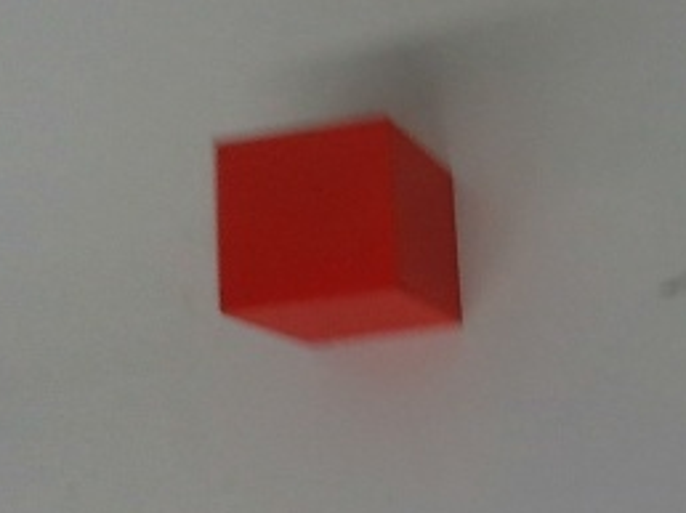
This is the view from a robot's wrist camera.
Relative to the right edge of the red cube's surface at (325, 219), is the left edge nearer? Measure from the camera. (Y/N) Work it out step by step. Normal (right, down, forward): x=-0.38, y=-0.18, z=-0.91
Result: N
